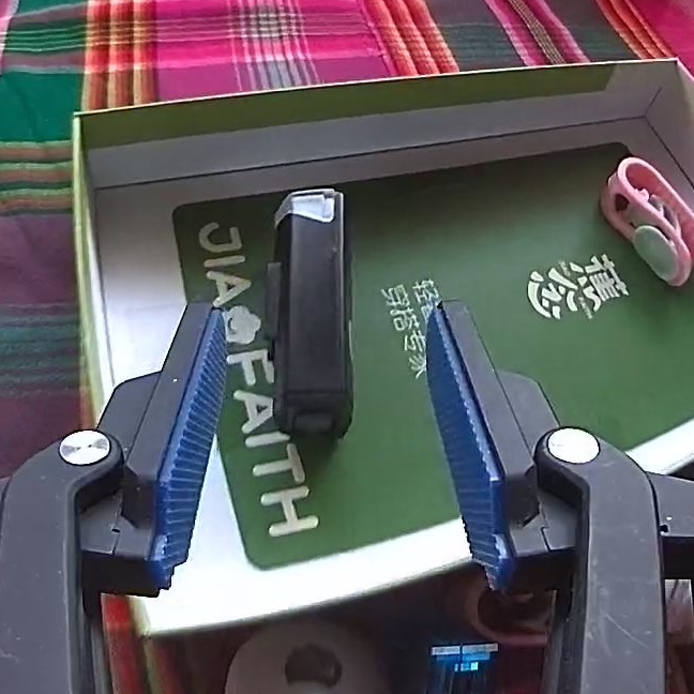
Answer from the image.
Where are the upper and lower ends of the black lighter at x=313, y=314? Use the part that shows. x=310, y=189 and x=315, y=439
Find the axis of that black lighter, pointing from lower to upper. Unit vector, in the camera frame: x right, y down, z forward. (-0.04, -0.91, 0.41)
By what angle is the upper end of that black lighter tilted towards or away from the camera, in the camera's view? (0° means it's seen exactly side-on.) Away by 28°.
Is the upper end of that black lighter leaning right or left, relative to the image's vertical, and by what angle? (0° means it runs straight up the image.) Left by 1°.
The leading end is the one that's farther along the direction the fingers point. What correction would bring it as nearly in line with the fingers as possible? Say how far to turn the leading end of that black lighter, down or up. Turn it down by 33°.
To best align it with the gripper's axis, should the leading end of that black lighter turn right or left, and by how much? Turn it right by 1°.
